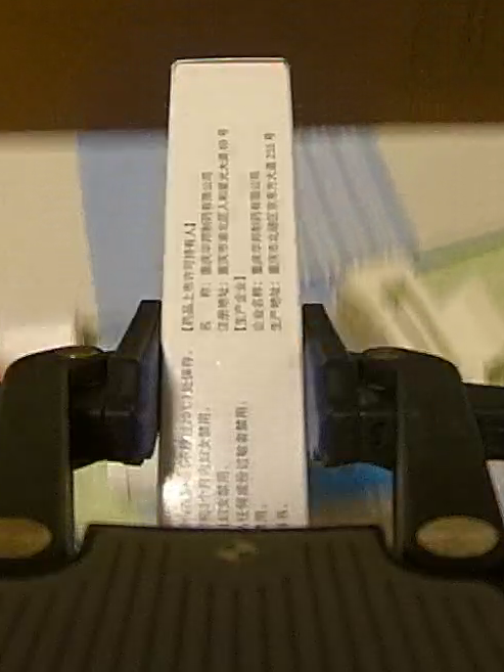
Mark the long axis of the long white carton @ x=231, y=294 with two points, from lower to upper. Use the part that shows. x=235, y=527 and x=228, y=59
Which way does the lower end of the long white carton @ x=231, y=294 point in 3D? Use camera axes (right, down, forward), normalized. (0.02, 0.97, -0.26)
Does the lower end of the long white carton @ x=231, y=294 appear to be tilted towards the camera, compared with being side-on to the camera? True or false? True
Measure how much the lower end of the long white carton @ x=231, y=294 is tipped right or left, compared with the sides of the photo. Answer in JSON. {"direction": "right", "degrees": 1}
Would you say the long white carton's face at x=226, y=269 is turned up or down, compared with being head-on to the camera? Up
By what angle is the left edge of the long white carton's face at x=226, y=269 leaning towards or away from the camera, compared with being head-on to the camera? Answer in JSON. {"direction": "none", "degrees": 0}
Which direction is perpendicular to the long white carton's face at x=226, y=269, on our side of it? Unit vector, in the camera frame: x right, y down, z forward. (0.02, -0.26, -0.96)
